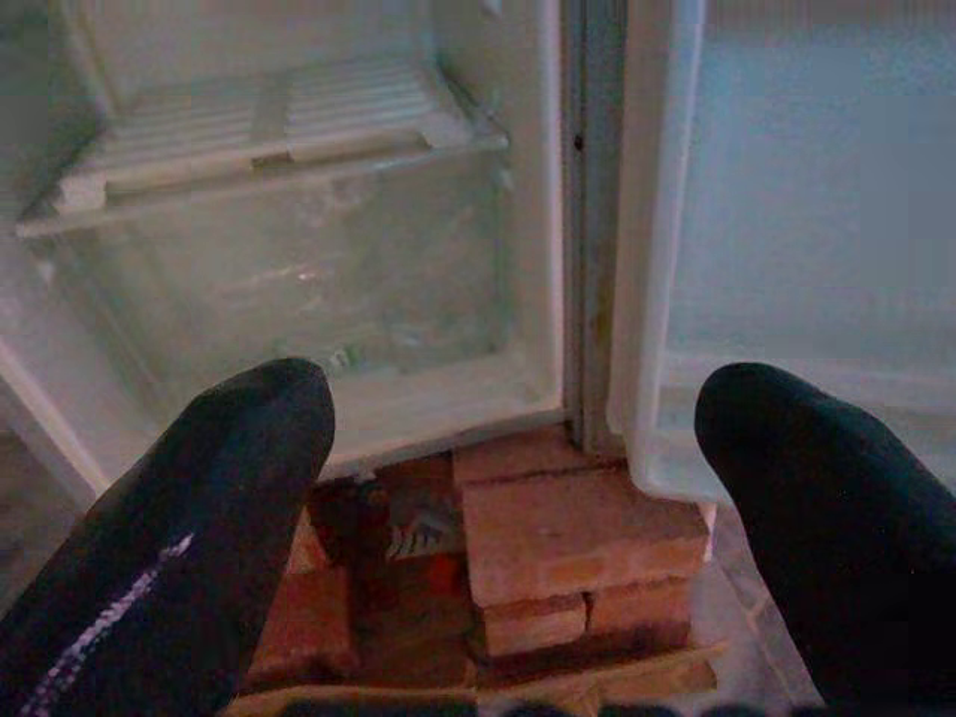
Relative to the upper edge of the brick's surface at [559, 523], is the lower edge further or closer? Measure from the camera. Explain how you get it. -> Normal (right, down, forward): [-0.10, -0.71, -0.70]
Result: closer
